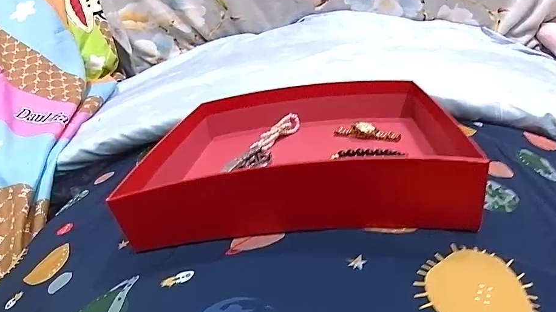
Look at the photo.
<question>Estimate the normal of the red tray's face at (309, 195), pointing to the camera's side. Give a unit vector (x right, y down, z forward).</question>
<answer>[-0.11, 0.41, -0.91]</answer>
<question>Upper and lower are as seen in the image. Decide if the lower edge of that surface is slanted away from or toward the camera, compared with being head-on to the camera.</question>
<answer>away</answer>
